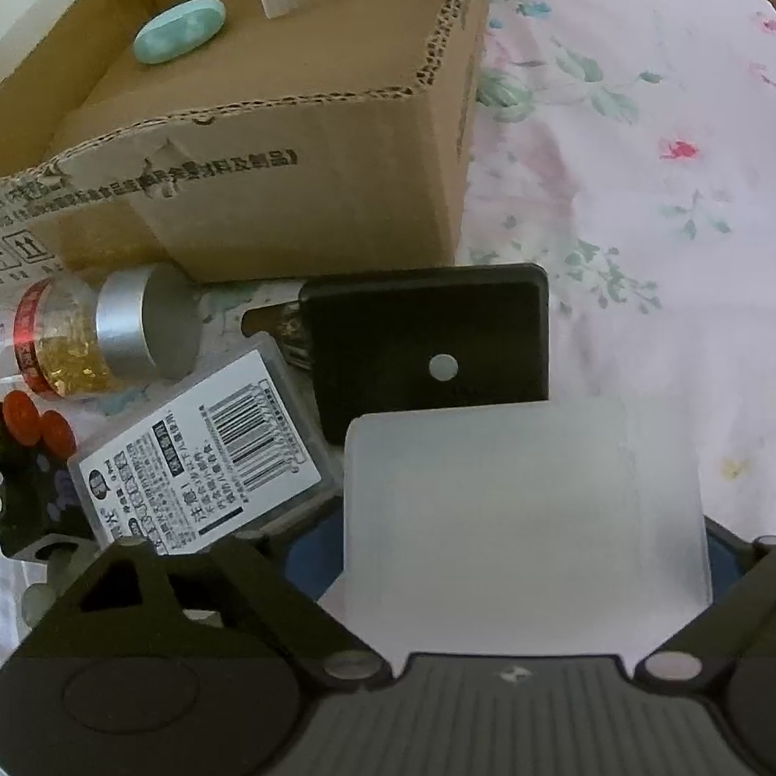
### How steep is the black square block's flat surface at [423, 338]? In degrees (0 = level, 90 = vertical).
39°

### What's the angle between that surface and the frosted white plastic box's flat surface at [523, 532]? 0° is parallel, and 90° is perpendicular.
36°

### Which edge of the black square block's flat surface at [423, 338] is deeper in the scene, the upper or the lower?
lower

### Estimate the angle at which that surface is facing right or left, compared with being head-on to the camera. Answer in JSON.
{"direction": "left", "degrees": 6}

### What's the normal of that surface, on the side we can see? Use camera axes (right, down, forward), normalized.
[-0.16, 0.30, -0.94]

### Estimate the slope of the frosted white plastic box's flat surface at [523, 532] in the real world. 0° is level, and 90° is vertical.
4°

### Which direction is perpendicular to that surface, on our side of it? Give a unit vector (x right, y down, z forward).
[-0.20, -0.31, -0.93]

